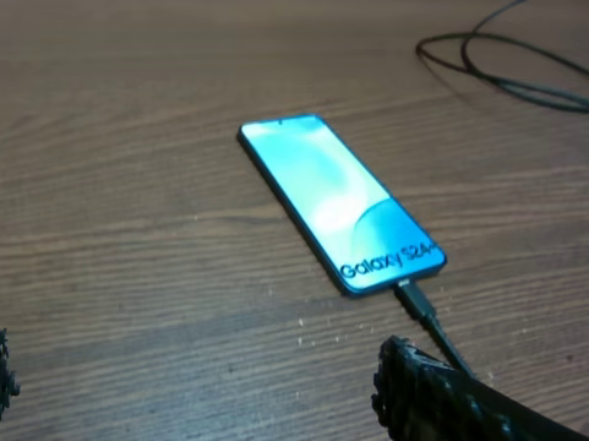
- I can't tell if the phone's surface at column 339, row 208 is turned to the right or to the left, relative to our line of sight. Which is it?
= right
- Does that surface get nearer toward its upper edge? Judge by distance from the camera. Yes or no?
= no
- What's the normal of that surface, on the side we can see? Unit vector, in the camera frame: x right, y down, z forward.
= (0.25, -0.65, -0.71)
